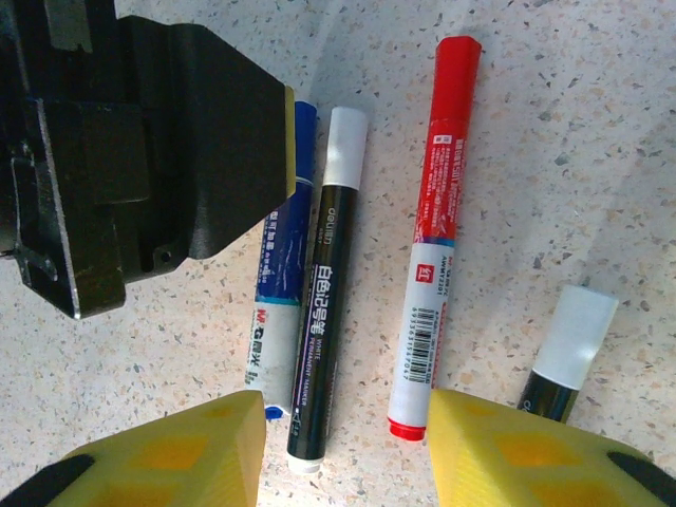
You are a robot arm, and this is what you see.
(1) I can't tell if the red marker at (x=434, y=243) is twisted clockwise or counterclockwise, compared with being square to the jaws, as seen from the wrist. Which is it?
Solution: Clockwise
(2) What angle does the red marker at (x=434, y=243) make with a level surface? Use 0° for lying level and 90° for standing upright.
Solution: 1 degree
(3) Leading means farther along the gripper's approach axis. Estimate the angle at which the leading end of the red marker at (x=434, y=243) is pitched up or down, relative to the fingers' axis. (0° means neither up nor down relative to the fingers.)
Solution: Up by 61 degrees
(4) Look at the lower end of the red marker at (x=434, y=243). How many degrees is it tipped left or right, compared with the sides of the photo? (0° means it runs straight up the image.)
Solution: Left by 8 degrees
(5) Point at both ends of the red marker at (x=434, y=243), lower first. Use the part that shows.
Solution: (x=404, y=439) and (x=463, y=36)
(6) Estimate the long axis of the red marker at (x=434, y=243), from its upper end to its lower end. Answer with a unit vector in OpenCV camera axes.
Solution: x=-0.16, y=0.99, z=-0.05
